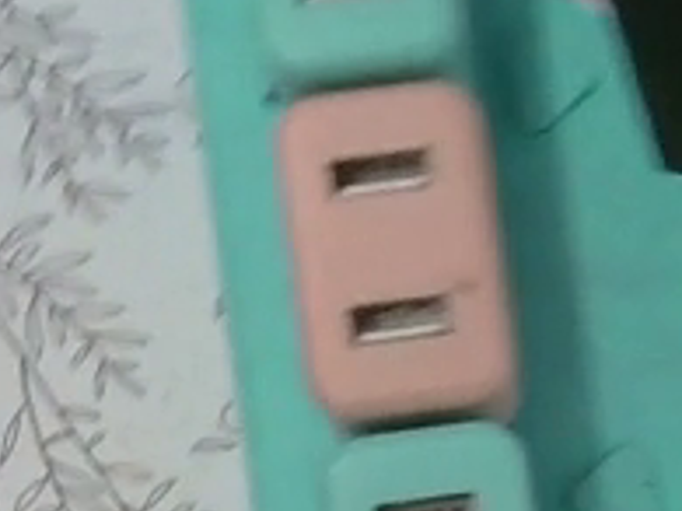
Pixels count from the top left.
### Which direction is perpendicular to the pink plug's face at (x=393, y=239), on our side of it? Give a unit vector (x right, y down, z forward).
(-0.12, -0.21, -0.97)

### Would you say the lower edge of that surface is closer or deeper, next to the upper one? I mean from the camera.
closer

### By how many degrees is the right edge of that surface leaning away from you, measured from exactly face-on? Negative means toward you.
-5

